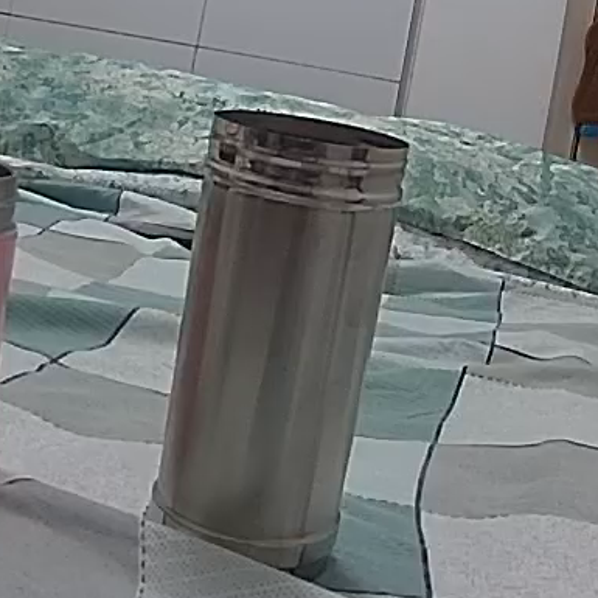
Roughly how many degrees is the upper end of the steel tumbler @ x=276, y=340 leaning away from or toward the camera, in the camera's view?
14 degrees toward the camera

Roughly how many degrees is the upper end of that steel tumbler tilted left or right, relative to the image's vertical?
9 degrees right

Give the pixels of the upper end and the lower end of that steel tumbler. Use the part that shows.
x=310, y=117 and x=239, y=562

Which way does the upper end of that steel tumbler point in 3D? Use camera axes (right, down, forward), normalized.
x=0.15, y=-0.97, z=-0.19

